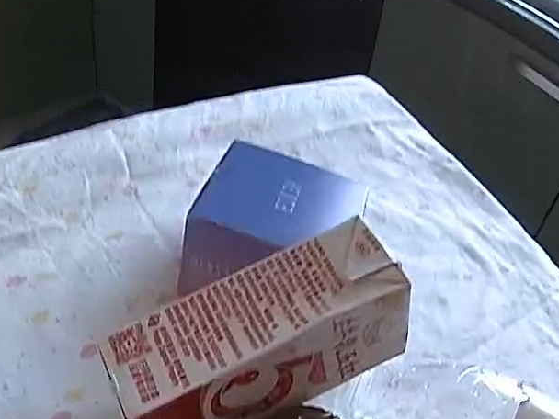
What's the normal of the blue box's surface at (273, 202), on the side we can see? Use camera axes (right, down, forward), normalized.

[0.22, -0.77, -0.59]

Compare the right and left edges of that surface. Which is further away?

The right edge

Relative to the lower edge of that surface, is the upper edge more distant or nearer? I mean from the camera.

More distant

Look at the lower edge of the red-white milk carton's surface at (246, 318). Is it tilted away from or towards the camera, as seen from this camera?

Towards the camera

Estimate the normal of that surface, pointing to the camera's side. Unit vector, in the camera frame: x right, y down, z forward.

[-0.12, -0.65, -0.75]

